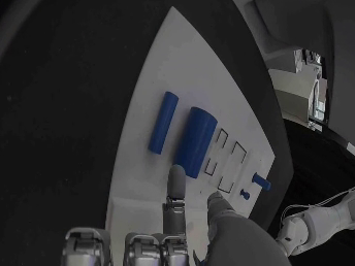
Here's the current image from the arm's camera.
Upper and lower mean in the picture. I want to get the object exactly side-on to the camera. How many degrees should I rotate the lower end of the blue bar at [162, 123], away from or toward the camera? Turn it 3° away from the camera.
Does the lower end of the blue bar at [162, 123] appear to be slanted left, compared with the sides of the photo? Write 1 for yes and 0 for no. 1
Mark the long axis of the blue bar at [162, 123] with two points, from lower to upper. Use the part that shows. [153, 151] and [173, 94]
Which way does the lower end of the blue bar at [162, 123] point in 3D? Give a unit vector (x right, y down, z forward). [-0.41, 0.91, -0.04]
